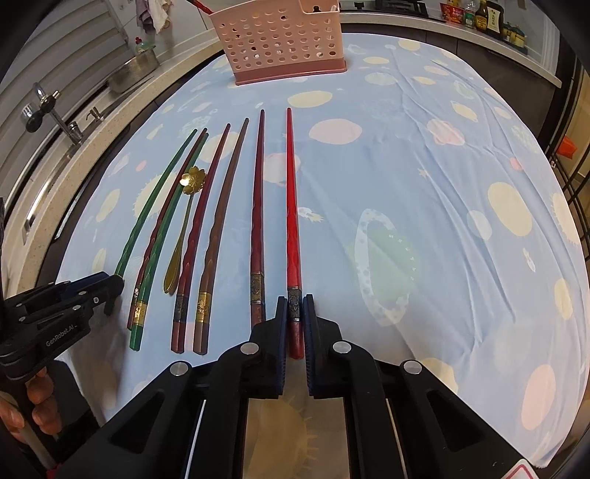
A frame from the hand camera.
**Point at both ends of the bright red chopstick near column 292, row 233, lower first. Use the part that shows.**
column 296, row 359 and column 289, row 107

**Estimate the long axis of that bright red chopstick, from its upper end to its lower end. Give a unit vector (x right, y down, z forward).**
(0.03, 0.86, -0.51)

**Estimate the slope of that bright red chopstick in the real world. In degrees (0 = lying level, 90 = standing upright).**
1 deg

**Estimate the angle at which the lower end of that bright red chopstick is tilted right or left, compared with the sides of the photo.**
2 deg right

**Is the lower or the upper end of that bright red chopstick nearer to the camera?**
The lower end

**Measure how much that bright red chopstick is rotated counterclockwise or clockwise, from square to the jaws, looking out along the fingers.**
3 deg counterclockwise

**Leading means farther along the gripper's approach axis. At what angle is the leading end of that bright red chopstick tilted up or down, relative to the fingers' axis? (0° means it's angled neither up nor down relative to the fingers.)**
47 deg up

